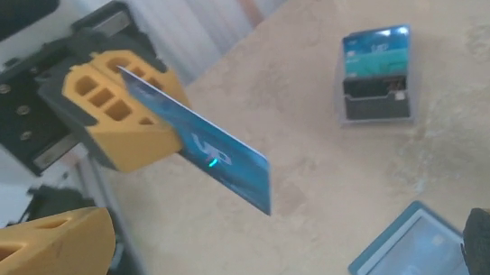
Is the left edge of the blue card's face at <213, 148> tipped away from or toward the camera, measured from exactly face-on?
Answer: Away.
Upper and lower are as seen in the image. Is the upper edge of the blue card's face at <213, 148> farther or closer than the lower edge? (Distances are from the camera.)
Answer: Closer.
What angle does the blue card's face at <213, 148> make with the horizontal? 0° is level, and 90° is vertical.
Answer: 79°.
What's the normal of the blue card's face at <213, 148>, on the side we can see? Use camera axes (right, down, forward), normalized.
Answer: x=-0.62, y=0.65, z=-0.44
